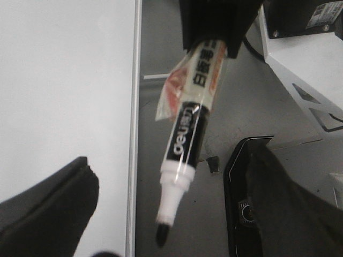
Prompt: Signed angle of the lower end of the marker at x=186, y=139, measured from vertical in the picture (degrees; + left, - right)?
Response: 14

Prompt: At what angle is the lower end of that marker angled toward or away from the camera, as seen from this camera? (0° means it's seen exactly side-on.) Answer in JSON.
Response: {"direction": "toward", "degrees": 21}

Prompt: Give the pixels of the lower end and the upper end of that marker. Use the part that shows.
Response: x=159, y=246 and x=212, y=38

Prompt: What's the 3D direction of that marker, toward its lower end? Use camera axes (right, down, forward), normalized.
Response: [-0.26, 0.91, -0.33]

